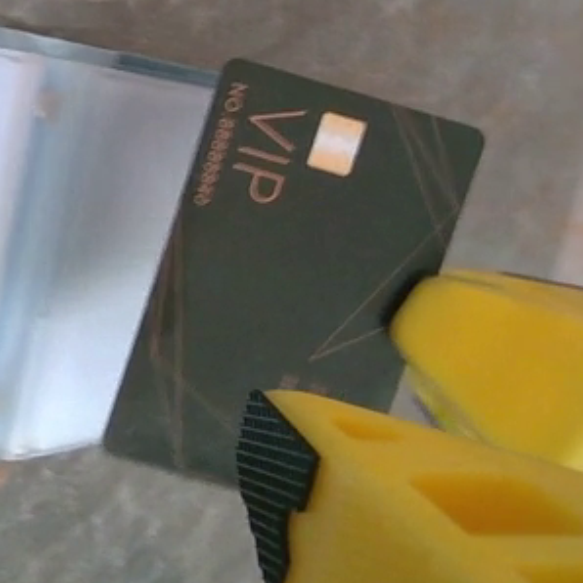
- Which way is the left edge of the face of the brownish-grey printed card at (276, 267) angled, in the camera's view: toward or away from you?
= Toward me
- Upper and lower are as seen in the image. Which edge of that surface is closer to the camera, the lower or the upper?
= The upper edge
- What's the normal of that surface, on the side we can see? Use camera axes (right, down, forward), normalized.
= (0.35, 0.29, -0.89)
